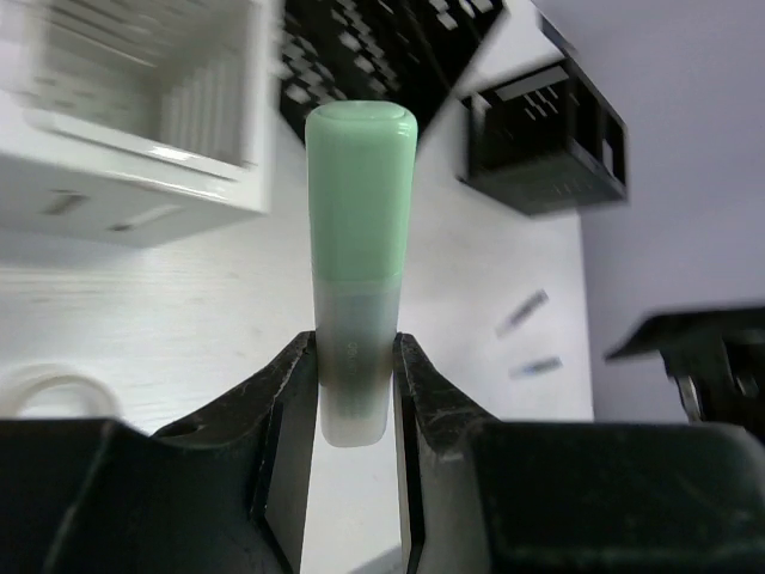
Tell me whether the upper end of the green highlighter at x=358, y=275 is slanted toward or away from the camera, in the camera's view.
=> toward
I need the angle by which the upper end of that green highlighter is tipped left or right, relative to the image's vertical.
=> 2 degrees right
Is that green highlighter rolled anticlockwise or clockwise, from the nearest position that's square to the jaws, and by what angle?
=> 3 degrees clockwise
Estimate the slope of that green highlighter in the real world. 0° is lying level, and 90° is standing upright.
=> 31 degrees
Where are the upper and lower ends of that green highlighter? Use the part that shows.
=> x=363, y=101 and x=352, y=446
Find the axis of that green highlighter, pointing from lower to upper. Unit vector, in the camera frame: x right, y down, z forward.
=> [0.06, -0.80, -0.60]
